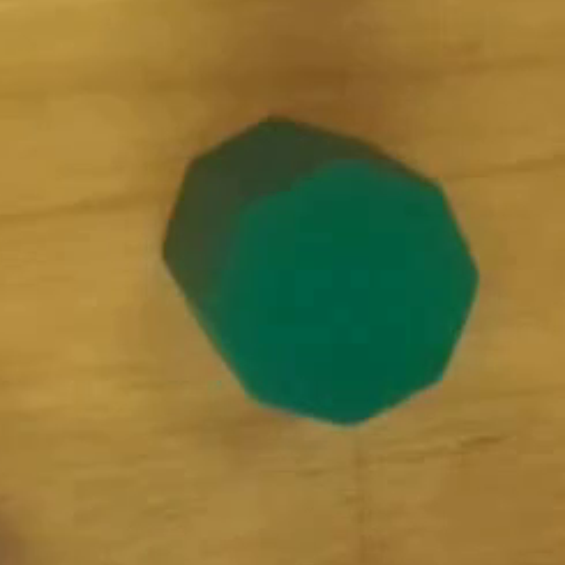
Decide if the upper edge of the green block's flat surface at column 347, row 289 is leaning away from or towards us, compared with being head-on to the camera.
Towards us
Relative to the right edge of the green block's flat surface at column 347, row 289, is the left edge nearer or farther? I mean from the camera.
Nearer
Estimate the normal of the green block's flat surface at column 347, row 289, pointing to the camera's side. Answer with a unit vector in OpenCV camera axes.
[0.22, 0.25, -0.94]
